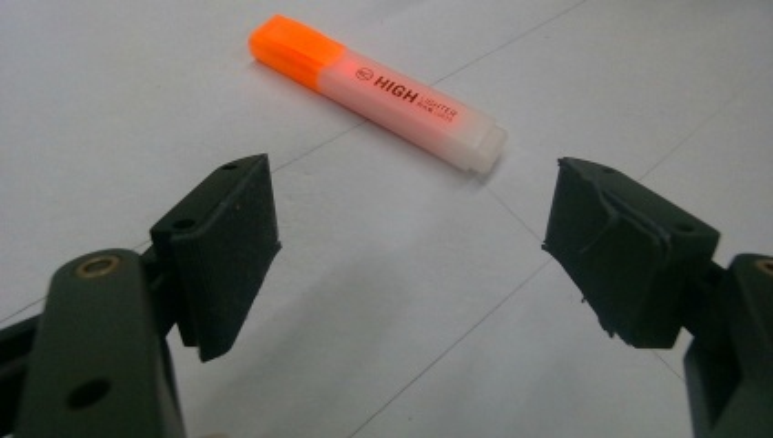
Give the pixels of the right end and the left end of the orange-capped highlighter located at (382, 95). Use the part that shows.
(499, 155) and (253, 29)
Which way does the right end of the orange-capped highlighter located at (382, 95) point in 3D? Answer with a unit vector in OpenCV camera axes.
[0.84, 0.50, -0.22]
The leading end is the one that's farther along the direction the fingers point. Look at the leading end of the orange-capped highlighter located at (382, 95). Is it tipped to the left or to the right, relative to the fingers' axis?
left
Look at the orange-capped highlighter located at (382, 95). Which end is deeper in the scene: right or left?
left
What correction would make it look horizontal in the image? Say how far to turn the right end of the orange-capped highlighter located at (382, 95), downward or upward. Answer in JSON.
{"turn": "up", "degrees": 27}
